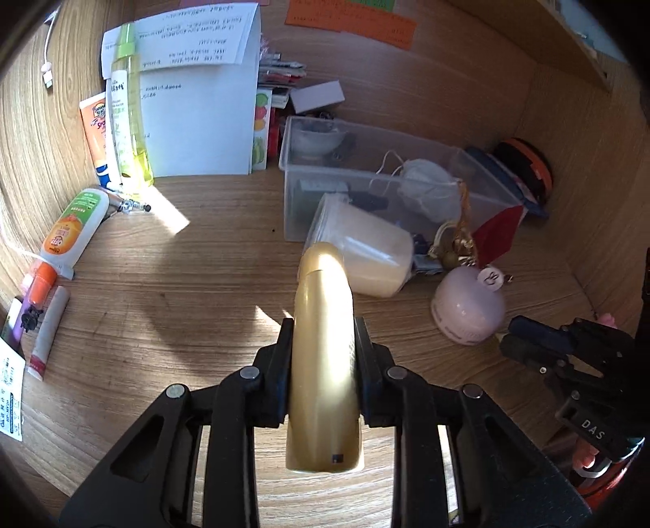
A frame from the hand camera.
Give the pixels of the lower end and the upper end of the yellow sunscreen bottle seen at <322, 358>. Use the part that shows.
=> <323, 472> and <322, 242>
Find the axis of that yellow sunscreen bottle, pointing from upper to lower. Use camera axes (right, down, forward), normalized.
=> [0.01, 0.76, -0.65]
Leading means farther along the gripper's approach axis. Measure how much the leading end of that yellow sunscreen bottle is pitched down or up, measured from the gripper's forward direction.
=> Up by 34 degrees.
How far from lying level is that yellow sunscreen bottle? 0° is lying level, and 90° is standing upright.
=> 3 degrees.
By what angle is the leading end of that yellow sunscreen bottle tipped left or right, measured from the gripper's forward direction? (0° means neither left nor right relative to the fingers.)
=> 0 degrees.
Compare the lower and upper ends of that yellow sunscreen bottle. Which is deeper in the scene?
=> The upper end.
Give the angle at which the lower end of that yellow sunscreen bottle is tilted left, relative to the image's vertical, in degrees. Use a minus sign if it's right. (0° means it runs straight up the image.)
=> 0
